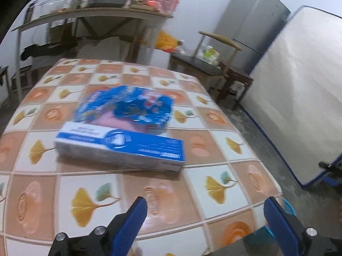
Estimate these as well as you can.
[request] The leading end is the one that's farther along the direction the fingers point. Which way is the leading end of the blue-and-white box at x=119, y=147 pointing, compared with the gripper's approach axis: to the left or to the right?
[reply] To the right.
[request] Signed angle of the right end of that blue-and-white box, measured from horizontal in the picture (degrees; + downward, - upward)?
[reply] 12
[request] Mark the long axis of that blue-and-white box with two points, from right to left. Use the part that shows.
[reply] x=185, y=160 and x=56, y=133
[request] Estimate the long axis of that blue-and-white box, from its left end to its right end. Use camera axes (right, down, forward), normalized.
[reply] x=0.96, y=0.24, z=0.17
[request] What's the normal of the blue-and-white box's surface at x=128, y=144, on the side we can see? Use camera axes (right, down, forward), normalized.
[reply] x=0.28, y=-0.75, z=-0.61
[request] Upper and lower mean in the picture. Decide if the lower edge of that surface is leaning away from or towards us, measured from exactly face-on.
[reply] Towards us.
